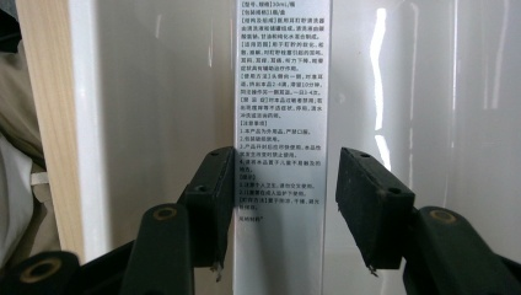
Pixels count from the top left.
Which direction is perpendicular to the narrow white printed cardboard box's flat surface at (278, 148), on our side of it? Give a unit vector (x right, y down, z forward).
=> (-0.05, 0.02, -1.00)
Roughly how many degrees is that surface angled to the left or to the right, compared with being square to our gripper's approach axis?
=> left by 4 deg
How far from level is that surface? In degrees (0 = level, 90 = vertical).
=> 3 deg
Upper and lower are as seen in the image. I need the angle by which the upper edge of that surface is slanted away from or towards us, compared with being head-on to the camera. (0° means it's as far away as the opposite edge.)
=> towards by 1 deg
